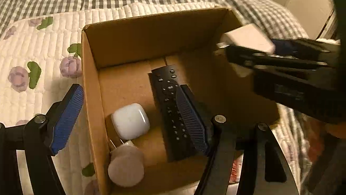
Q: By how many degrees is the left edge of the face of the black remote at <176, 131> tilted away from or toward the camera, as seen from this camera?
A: 2 degrees toward
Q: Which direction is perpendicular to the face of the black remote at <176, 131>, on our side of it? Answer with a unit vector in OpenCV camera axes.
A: x=0.00, y=-0.17, z=-0.99
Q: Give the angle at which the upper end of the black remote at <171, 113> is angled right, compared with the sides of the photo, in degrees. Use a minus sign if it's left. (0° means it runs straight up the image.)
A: -13
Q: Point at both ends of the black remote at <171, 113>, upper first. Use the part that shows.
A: <160, 67> and <181, 159>
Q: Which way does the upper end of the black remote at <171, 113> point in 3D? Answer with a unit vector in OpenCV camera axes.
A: x=-0.25, y=-0.95, z=0.16
